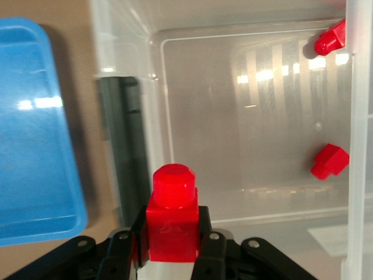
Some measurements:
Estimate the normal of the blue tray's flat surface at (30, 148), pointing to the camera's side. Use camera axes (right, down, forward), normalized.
[0.02, 0.19, -0.98]
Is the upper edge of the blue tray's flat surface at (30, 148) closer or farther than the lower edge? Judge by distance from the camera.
Closer
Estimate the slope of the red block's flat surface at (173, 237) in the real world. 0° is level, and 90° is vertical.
8°
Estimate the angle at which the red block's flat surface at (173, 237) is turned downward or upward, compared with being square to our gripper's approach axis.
5° downward
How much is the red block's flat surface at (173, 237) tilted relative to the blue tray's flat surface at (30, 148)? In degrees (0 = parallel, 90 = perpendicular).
7°
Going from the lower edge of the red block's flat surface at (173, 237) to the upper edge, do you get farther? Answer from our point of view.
No
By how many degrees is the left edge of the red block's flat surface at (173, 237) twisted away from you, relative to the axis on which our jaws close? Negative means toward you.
6
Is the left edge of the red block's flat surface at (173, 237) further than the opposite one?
Yes
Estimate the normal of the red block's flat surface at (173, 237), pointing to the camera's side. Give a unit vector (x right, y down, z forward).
[-0.10, 0.16, -0.98]
